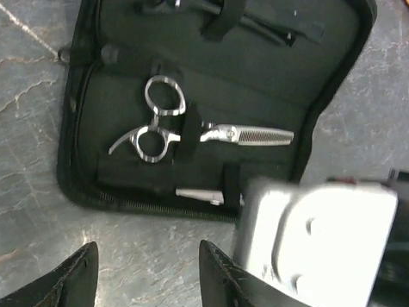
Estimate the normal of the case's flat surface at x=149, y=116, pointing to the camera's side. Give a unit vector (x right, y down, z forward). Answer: x=0.59, y=0.02, z=-0.81
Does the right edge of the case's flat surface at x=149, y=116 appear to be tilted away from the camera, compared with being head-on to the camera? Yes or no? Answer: Yes.
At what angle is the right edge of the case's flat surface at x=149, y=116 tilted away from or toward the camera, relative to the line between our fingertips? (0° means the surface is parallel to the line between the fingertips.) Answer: 28 deg away from the camera.
